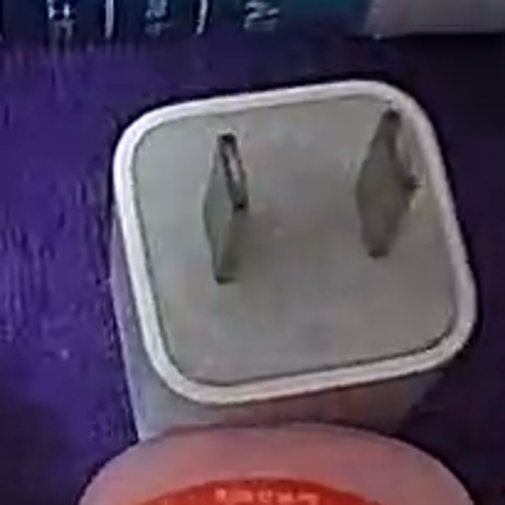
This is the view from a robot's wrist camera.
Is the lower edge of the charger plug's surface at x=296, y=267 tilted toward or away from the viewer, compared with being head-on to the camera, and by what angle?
Toward the viewer by 16 degrees.

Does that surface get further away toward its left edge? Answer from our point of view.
No.

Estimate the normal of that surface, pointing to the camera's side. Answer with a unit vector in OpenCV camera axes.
x=0.13, y=-0.28, z=-0.95

